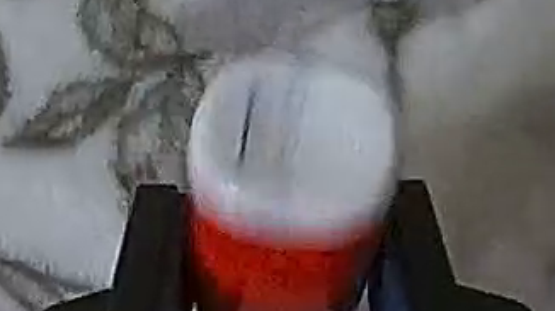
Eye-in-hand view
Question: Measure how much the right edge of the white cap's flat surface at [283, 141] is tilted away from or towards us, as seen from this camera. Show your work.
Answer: Normal (right, down, forward): (0.00, -0.51, -0.86)
Result: 0 deg

